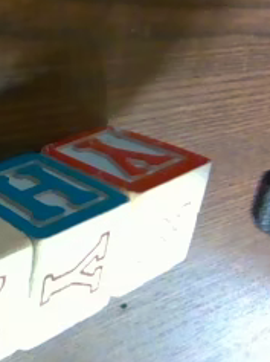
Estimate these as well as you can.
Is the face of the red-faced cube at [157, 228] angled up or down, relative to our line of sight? Down.
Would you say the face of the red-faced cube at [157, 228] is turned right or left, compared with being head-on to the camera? Right.
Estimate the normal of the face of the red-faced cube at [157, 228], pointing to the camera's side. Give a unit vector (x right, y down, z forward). x=0.82, y=0.35, z=-0.45
